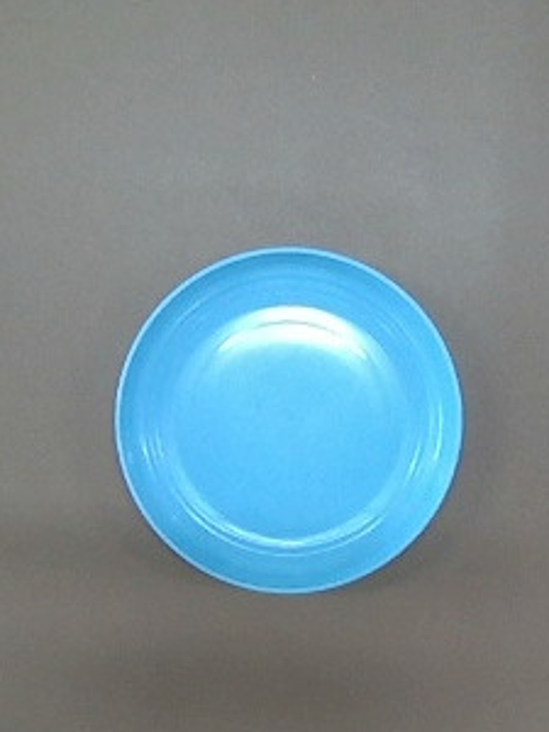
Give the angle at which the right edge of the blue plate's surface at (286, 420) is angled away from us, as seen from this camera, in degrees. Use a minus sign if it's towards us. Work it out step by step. Normal (right, down, forward): x=0.00, y=0.02, z=-1.00
Result: 1
